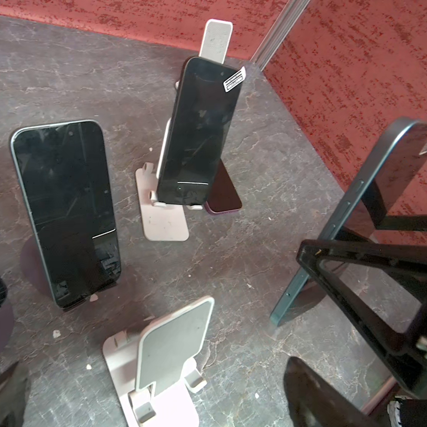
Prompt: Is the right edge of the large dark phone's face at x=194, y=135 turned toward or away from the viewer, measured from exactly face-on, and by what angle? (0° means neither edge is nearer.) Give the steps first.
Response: Normal (right, down, forward): (0.49, 0.46, -0.74)
Result: 27° away from the viewer.

